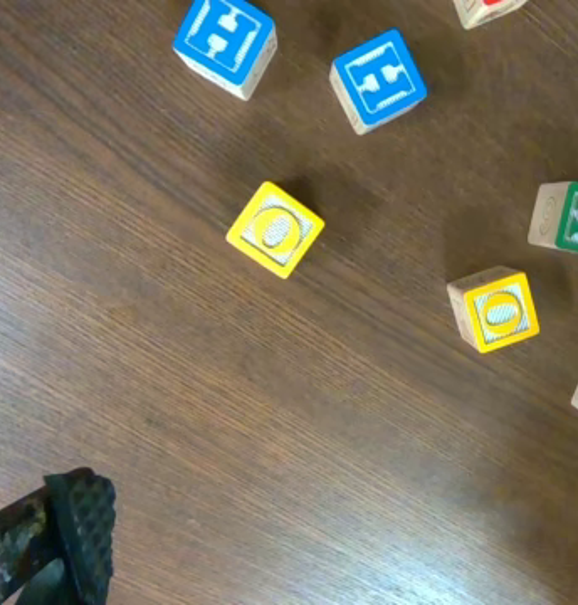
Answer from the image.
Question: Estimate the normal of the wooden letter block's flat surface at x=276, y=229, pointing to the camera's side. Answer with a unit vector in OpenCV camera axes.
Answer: x=-0.01, y=0.13, z=-0.99

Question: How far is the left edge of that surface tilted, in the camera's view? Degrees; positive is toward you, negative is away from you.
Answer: -2

